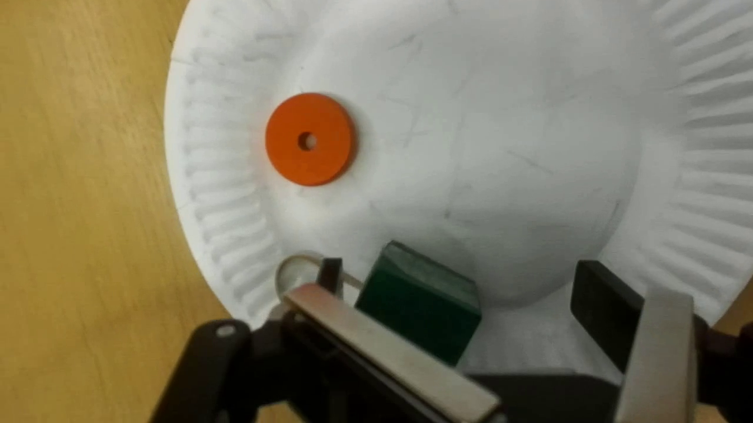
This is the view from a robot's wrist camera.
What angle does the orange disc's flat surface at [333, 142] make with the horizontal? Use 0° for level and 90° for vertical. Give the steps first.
Normal (right, down, forward): [-0.17, 0.13, -0.98]
Up: [-0.16, 0.13, -0.98]
Result: 1 deg
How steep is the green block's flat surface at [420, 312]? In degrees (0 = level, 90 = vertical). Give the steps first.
Normal (right, down, forward): [-0.18, 0.14, -0.97]
Up: [-0.16, 0.13, -0.98]
Result: 1 deg
